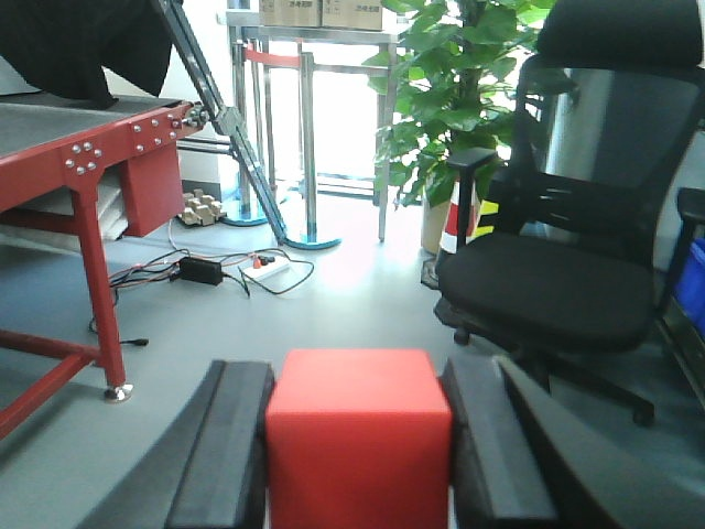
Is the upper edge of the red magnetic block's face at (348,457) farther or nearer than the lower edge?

Nearer

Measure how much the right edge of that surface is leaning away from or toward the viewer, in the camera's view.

0 deg

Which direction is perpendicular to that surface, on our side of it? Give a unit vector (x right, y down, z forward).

(0.00, 0.16, -0.99)

